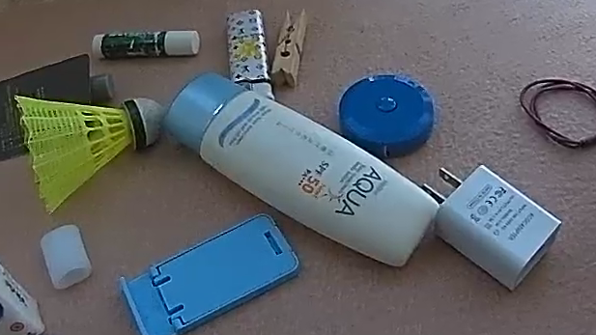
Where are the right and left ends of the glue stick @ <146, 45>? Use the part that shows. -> <200, 43> and <92, 47>
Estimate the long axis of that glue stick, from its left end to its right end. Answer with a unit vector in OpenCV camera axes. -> x=0.99, y=0.03, z=-0.12
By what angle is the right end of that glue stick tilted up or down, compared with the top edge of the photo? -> Up by 2°.
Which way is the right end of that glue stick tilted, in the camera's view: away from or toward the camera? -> Toward.
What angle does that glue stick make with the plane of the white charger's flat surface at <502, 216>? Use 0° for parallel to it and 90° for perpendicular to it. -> 1°.
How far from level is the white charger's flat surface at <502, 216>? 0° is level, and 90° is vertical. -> 0°.
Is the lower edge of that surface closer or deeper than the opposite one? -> Closer.
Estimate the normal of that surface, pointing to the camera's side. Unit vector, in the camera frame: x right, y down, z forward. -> x=-0.10, y=-0.61, z=-0.78
